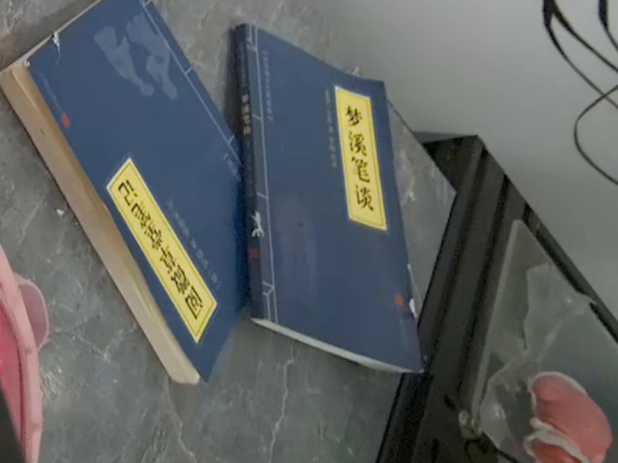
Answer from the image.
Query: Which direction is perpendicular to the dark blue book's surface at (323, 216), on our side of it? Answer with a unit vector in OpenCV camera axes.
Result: x=0.78, y=-0.18, z=-0.60
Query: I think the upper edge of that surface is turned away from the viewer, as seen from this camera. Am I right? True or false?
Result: true
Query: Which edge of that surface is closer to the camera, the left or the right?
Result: left
